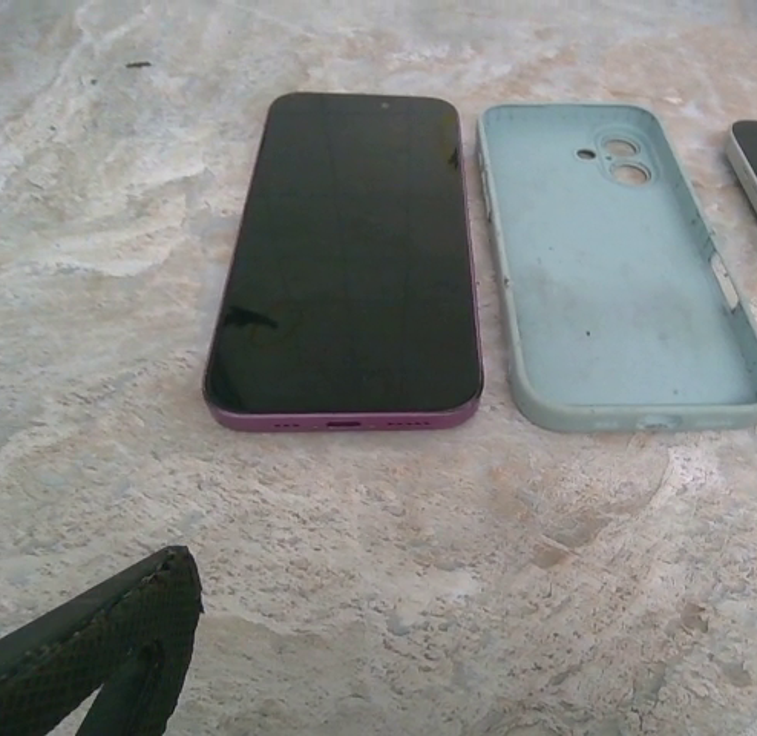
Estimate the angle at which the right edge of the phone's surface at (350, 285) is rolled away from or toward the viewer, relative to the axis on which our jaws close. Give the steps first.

Normal (right, down, forward): x=-0.02, y=-0.60, z=-0.80
Line between the fingertips: x=0.98, y=-0.01, z=-0.17
Result: Away from the viewer by 7°

